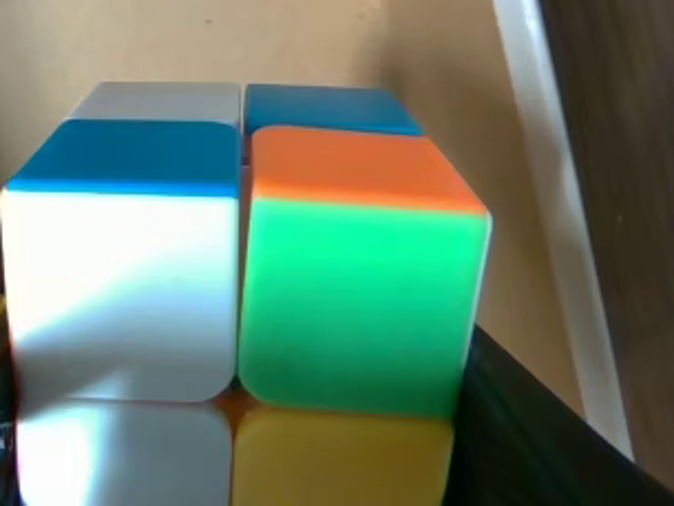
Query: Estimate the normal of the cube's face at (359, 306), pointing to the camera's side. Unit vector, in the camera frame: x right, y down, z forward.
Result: [0.10, 0.43, -0.90]
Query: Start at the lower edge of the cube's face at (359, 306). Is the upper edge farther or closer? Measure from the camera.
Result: Closer.
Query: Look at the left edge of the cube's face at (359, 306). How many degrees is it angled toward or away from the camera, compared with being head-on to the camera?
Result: Toward by 8 deg.
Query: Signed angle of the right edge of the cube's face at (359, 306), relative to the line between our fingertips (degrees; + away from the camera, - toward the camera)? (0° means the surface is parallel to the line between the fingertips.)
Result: -2
